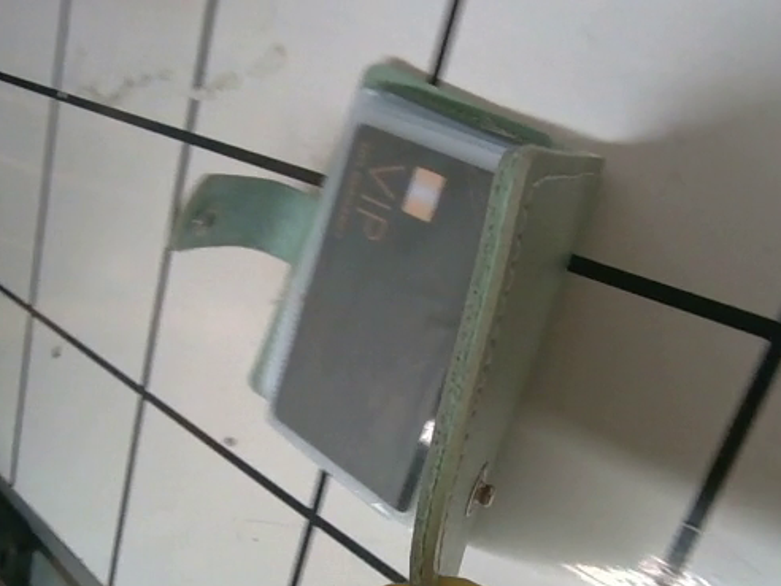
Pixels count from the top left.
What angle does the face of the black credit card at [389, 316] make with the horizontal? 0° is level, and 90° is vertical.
2°.
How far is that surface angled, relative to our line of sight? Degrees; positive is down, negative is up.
0
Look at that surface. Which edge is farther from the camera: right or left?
Left.
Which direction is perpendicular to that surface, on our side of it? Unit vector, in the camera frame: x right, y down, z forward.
[-0.63, -0.03, -0.78]
